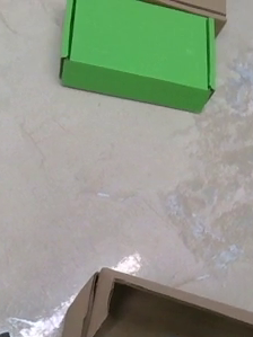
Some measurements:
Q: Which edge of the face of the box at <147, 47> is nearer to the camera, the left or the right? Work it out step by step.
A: Normal (right, down, forward): (0.26, -0.50, -0.83)
Result: left
